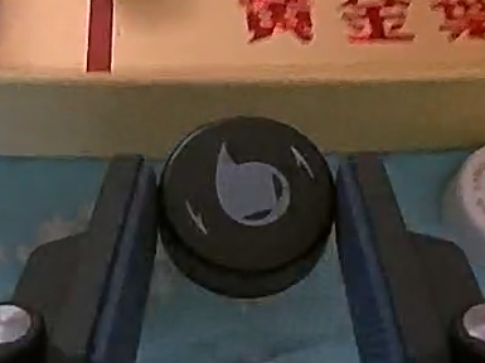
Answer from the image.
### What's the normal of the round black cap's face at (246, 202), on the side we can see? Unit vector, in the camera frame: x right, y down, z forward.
(-0.02, -0.34, -0.94)

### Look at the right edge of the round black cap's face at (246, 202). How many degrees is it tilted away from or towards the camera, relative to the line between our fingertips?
Towards the camera by 1°.

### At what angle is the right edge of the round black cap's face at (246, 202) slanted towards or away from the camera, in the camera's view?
Towards the camera by 1°.

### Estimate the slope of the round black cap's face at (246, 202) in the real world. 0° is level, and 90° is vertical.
11°.

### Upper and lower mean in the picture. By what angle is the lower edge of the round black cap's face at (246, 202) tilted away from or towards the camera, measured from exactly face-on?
Towards the camera by 19°.

